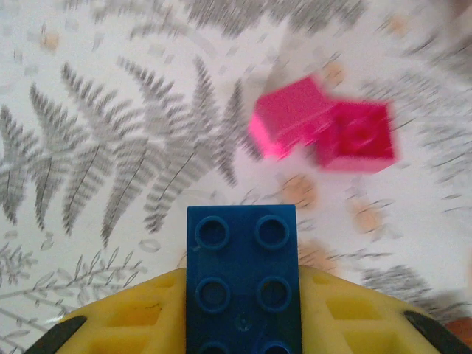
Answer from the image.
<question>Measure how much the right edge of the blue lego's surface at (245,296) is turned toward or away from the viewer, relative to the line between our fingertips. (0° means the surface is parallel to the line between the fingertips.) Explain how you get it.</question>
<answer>Normal (right, down, forward): [0.00, -0.17, -0.99]
Line between the fingertips: [1.00, -0.02, -0.02]
Result: Away by 1 degree</answer>
